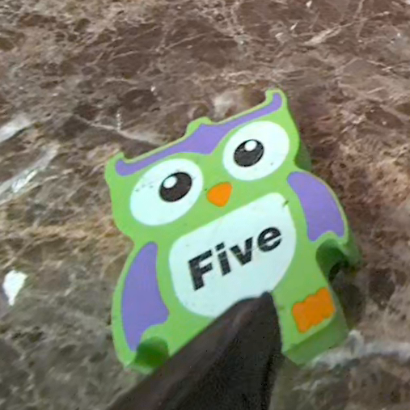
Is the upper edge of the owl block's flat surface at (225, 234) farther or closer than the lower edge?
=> Farther.
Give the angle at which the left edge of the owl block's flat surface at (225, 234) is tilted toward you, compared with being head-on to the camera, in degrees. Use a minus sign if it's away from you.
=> -21
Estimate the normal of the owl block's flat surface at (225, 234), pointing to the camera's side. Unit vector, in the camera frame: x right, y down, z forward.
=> x=-0.35, y=-0.39, z=-0.85
